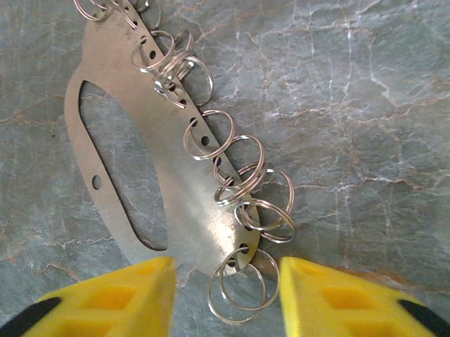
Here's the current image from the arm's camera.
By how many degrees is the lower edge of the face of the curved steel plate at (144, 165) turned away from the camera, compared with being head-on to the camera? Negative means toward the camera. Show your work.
Normal (right, down, forward): (-0.49, 0.02, -0.87)
Result: 1
